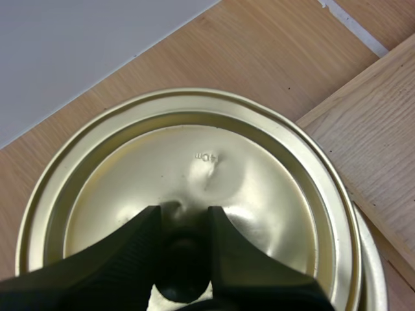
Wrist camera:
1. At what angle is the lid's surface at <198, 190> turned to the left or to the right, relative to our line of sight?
5° to the left
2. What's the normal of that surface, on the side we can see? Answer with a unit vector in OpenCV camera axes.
x=-0.05, y=-0.13, z=-0.99
